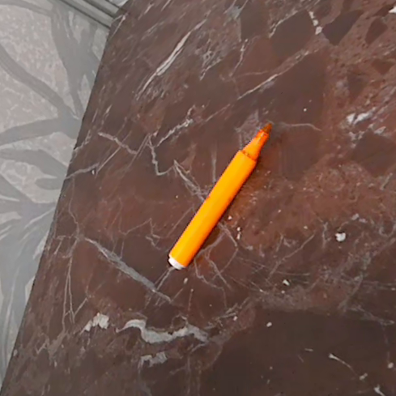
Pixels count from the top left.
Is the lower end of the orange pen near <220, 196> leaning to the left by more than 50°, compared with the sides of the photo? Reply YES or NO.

NO

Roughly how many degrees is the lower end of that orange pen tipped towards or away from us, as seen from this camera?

10° away

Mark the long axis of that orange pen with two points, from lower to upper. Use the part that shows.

<173, 267> and <270, 123>

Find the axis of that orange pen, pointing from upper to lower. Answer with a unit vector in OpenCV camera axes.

x=-0.56, y=0.81, z=0.20

